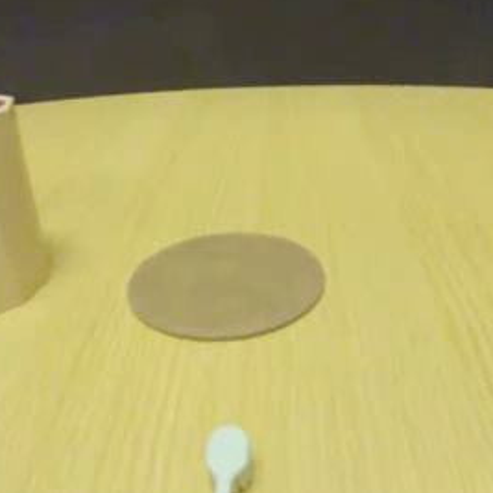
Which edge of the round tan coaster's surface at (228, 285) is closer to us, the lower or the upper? the lower edge
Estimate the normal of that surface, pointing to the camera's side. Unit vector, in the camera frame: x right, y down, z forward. [-0.07, -0.86, -0.50]
